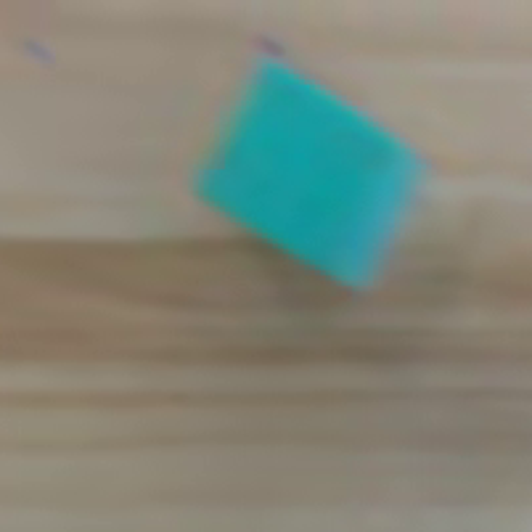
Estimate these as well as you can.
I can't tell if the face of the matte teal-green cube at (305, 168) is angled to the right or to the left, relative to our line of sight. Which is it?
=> Left.
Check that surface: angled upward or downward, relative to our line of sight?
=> Up.
